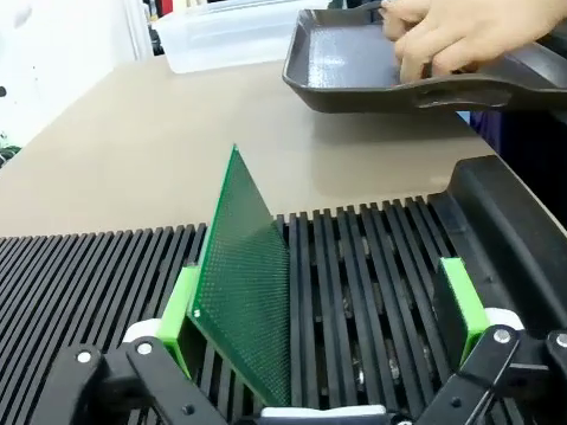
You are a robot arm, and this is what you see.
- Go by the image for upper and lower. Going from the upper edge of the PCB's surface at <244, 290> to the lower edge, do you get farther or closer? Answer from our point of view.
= Closer.
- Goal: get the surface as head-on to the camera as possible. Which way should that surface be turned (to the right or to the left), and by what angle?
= Turn it to the left by 68 degrees.
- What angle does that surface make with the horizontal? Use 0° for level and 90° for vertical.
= 76 degrees.
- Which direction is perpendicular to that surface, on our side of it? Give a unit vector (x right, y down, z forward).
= x=0.93, y=-0.29, z=-0.23
